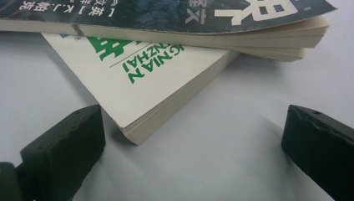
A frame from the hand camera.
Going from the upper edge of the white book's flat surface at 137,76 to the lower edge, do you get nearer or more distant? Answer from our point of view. nearer
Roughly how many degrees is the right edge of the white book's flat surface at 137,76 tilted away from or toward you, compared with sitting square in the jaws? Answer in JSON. {"direction": "none", "degrees": 0}
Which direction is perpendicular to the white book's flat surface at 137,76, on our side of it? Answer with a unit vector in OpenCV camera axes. x=0.01, y=-0.50, z=-0.86
